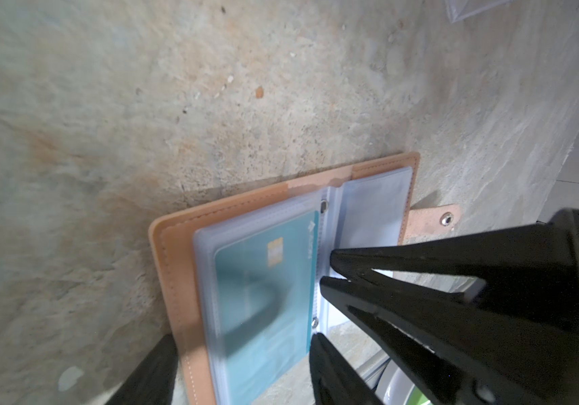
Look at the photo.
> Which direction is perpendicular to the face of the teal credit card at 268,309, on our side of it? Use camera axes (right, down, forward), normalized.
[0.65, 0.28, -0.71]
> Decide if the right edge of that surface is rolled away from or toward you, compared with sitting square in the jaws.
away
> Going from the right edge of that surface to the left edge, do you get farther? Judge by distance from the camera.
no
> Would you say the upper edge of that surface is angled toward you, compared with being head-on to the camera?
yes
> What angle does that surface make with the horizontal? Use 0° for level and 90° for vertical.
1 degree
